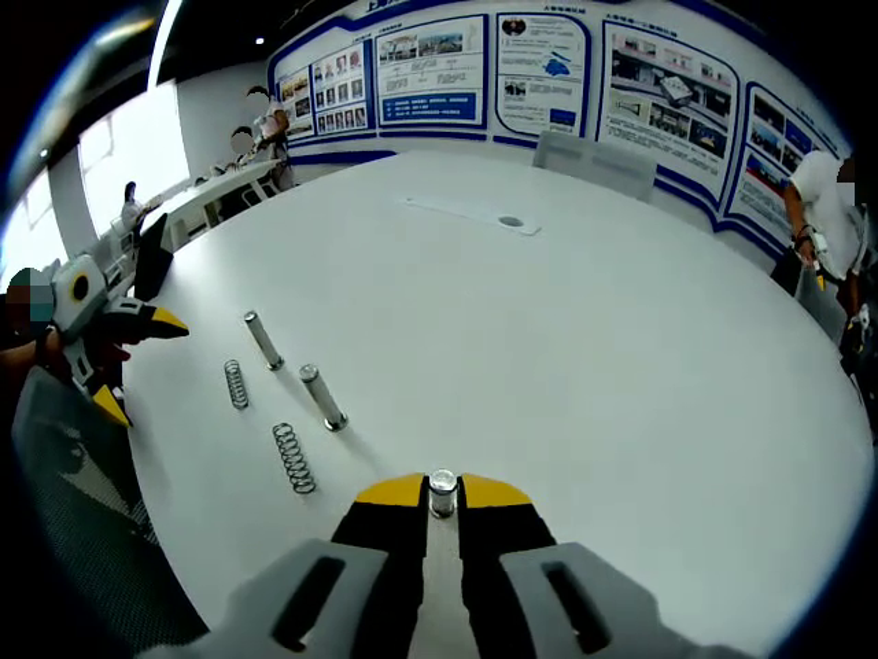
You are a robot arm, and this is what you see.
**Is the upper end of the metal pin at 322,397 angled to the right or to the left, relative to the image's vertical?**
to the left

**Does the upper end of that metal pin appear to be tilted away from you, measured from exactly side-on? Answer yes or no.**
no

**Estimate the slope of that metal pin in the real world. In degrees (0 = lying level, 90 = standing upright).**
89 degrees

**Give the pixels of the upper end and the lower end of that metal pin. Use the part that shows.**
305,364 and 340,428

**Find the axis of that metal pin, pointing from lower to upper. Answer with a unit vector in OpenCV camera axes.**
x=0.00, y=-0.73, z=-0.68

